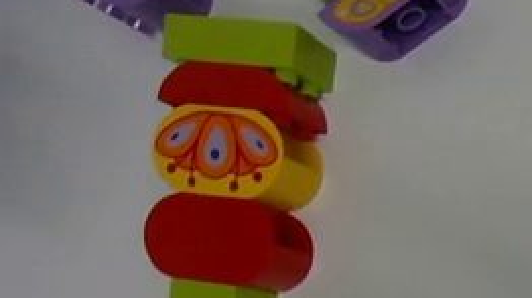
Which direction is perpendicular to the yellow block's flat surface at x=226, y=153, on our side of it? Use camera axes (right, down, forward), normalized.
x=-0.55, y=-0.24, z=-0.80

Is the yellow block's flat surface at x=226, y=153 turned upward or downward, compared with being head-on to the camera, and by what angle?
16° upward.

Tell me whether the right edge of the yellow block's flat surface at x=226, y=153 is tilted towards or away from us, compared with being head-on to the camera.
Towards us.

